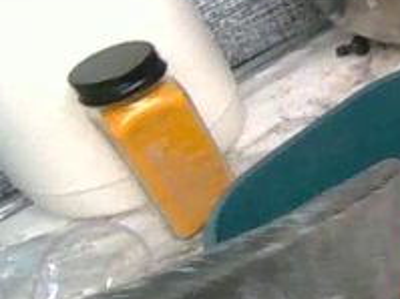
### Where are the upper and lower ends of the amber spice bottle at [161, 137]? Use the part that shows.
[103, 50] and [216, 221]

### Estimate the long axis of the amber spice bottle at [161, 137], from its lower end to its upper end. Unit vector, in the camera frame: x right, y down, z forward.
(-0.45, -0.79, -0.42)

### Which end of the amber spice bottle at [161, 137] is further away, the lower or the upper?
lower

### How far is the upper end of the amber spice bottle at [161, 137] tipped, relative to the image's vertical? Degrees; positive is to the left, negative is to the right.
34

